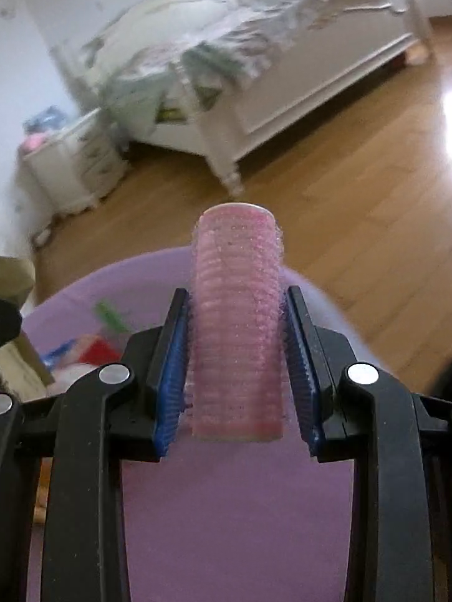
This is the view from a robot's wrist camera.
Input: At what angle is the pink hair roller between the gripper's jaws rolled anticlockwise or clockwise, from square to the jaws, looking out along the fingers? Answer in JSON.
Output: {"direction": "clockwise", "degrees": 2}
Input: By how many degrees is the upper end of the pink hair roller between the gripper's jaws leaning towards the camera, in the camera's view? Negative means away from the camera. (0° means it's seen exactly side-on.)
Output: -11
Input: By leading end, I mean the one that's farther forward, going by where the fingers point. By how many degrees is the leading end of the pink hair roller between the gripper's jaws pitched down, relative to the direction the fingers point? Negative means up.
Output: -49
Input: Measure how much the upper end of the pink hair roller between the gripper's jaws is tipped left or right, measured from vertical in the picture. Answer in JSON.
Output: {"direction": "right", "degrees": 1}
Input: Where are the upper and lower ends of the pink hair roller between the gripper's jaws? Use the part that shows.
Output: [240, 203] and [236, 441]
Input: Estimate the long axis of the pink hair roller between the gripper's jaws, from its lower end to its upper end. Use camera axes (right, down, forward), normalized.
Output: x=0.03, y=-0.97, z=0.23
